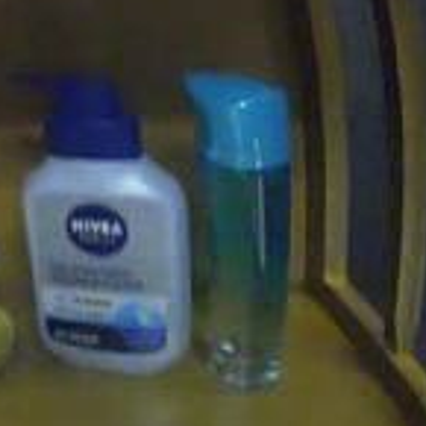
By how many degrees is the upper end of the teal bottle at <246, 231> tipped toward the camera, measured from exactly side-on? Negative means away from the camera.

23

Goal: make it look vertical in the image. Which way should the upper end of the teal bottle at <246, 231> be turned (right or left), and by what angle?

turn it 1 deg left

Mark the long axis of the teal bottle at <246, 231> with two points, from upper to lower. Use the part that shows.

<241, 74> and <235, 390>

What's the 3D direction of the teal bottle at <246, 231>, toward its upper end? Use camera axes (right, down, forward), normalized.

[0.06, -0.93, -0.36]

